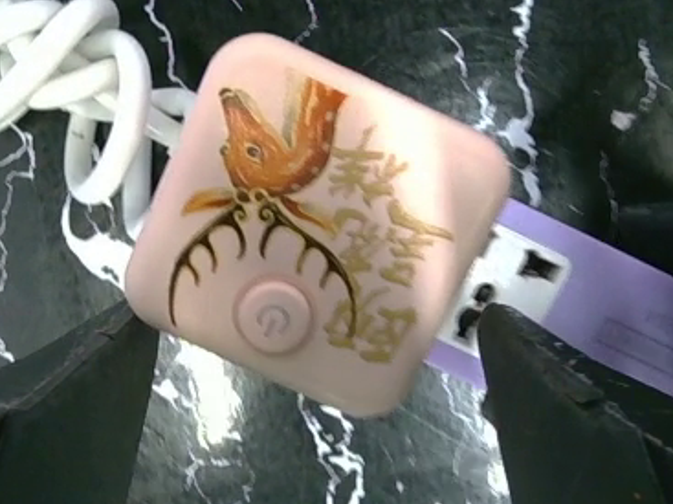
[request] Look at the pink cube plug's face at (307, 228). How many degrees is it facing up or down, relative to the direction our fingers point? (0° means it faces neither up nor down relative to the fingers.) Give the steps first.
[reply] Normal (right, down, forward): [0.01, 0.14, -0.99]
Fingers: [0.00, -0.78, 0.63]
Result: up by 43 degrees
